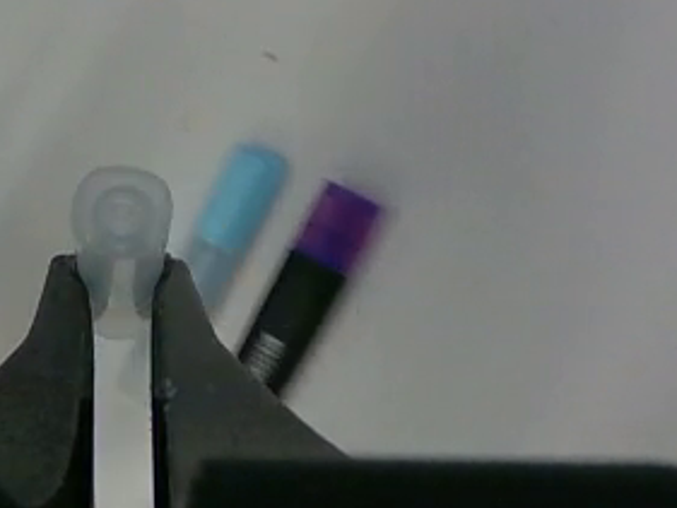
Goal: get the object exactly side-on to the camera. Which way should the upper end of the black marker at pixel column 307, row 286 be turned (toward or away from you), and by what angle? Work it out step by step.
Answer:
Ends: upper column 358, row 192; lower column 256, row 381
Axis, lower to upper (right, down, forward): (0.47, -0.88, 0.06)
Result: turn it 1 degree toward me
